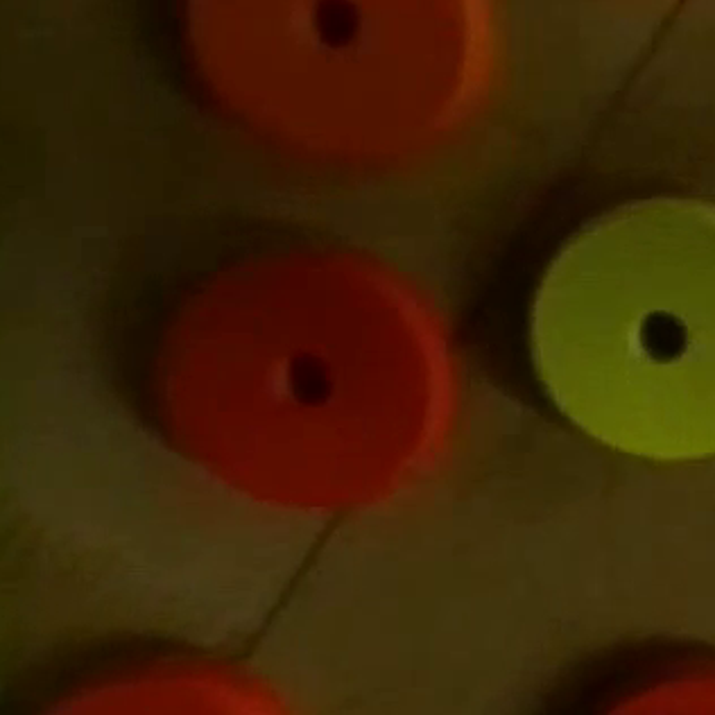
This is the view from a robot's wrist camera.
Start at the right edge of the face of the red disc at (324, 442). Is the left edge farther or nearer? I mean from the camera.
Farther.
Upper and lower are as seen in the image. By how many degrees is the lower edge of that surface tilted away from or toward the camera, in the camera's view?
17° away from the camera.
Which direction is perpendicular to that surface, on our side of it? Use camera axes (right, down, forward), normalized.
[-0.37, 0.23, -0.90]
